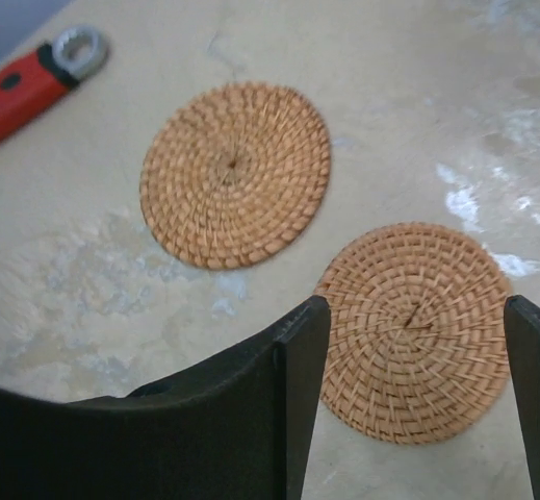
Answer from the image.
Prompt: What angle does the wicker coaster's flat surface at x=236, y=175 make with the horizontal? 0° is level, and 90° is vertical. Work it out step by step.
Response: Normal (right, down, forward): [-0.44, -0.27, -0.86]
Up: [-0.43, -0.27, -0.86]
Result: 1°

